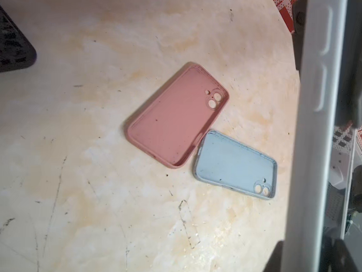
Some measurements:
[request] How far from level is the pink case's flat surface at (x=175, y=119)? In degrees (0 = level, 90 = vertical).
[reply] 2 degrees
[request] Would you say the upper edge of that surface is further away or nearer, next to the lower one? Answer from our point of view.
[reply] further away
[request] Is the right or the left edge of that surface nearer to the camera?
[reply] left
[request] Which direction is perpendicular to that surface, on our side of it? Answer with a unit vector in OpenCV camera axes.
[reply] (0.41, -0.29, -0.86)
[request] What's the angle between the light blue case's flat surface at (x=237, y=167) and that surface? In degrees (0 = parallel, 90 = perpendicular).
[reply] 1 degree
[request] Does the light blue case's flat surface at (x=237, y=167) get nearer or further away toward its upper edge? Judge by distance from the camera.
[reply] further away
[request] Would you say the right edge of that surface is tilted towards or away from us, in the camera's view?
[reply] away
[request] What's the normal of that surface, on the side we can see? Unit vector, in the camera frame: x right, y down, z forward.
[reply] (0.40, -0.27, -0.87)
